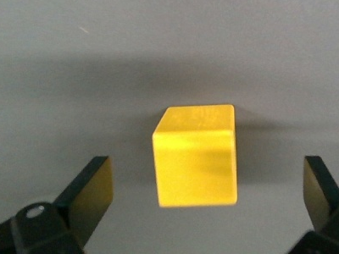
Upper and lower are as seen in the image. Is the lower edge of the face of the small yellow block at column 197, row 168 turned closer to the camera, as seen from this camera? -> nope
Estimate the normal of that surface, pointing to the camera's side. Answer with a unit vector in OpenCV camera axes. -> x=-0.13, y=0.35, z=-0.93
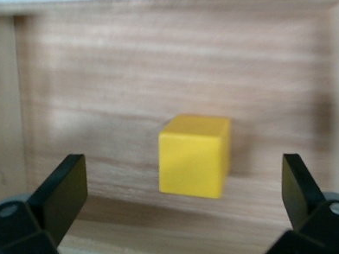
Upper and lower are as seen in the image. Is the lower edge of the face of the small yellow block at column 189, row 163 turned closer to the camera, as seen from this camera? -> nope
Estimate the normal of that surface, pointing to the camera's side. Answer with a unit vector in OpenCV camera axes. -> x=-0.29, y=0.32, z=-0.90
